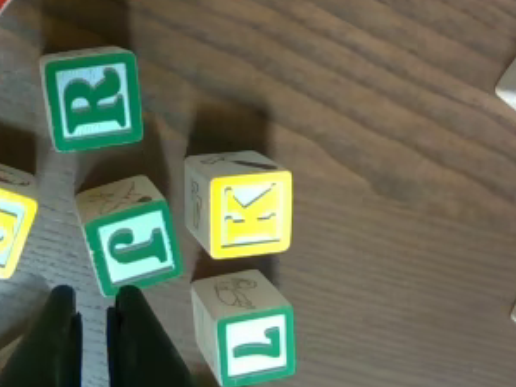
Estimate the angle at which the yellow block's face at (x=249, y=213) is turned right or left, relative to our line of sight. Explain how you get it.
Normal (right, down, forward): [0.41, 0.32, -0.85]
Result: Right by 25 degrees.
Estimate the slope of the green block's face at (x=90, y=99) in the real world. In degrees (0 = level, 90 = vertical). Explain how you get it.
Normal (right, down, forward): [0.39, 0.30, -0.87]
Up: [0.40, 0.30, -0.87]
Result: 1 degree.
